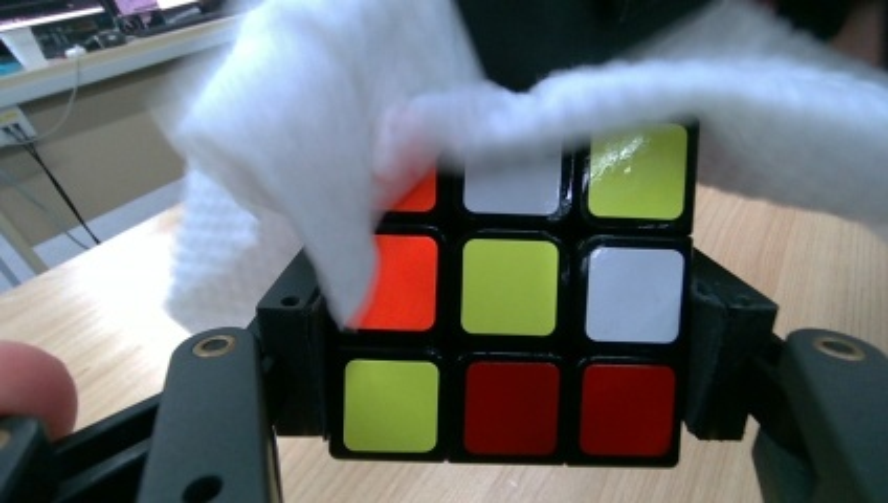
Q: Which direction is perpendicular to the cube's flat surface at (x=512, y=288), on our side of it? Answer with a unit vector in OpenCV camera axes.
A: [-0.06, 0.01, -1.00]
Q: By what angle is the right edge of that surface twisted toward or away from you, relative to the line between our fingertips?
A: 4 deg toward
